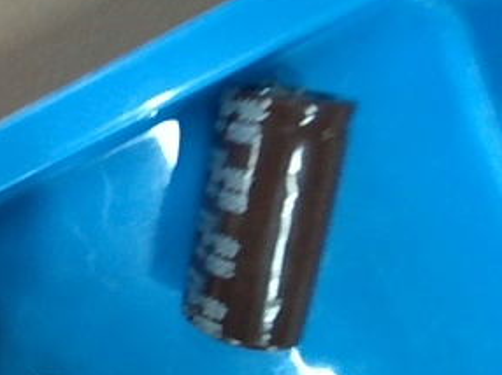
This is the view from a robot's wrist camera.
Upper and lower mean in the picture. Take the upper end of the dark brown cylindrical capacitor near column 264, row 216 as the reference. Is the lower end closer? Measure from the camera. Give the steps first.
Ends: lower column 241, row 345; upper column 287, row 87
Axis, upper to lower (right, down, forward): x=-0.16, y=0.97, z=0.21
Result: No.
